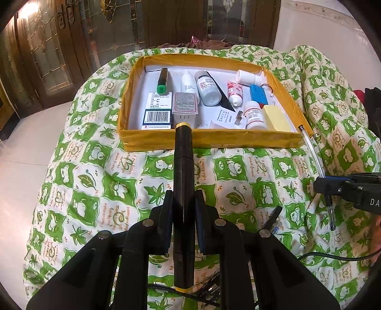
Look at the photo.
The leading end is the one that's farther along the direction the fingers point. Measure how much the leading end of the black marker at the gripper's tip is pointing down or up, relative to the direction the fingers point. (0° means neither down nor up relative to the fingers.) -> 51° up
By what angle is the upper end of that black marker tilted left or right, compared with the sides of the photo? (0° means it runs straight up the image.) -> 0°
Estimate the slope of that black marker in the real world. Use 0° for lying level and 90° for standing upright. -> 8°
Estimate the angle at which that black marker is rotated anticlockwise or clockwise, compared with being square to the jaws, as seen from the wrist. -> 0°
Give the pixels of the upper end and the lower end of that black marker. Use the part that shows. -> (183, 123) and (184, 288)
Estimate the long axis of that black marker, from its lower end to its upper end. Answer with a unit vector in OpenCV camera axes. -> (-0.02, -0.91, 0.42)
